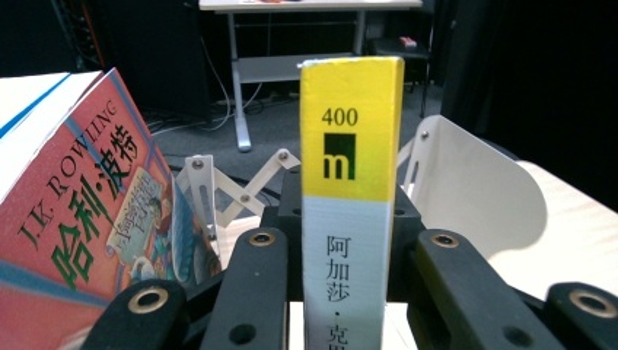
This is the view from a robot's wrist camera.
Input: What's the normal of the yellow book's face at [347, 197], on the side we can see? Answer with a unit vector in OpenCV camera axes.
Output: [-0.16, 0.27, -0.95]
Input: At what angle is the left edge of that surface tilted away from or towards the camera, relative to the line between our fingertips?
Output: Away by 9 degrees
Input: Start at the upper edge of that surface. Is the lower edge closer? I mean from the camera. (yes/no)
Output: No
